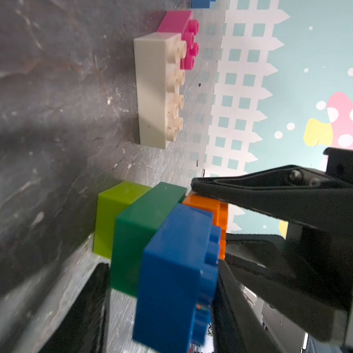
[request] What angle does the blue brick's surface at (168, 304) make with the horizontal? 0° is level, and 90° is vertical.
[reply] 86°
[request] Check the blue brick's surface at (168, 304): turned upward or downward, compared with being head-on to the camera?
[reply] Downward
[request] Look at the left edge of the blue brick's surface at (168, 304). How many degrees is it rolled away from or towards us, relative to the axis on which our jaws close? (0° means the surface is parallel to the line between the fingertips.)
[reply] Away from us by 14°
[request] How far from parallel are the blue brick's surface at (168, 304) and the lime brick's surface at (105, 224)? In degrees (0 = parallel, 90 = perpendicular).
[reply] 2°
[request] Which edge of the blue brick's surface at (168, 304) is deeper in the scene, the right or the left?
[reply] The left edge
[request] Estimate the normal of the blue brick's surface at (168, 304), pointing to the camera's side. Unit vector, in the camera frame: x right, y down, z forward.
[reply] (-0.16, 0.19, -0.97)
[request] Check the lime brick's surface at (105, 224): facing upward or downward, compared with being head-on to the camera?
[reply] Downward
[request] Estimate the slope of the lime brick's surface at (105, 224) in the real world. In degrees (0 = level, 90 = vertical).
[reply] 84°
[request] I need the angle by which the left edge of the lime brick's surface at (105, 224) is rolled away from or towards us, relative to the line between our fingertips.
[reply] Away from us by 13°
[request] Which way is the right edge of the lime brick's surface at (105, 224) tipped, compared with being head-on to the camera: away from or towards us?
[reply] Towards us
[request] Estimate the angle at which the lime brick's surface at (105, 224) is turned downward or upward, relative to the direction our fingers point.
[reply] Upward by 19°
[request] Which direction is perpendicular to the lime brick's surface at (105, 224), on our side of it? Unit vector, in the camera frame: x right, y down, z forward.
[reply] (-0.14, 0.22, -0.97)
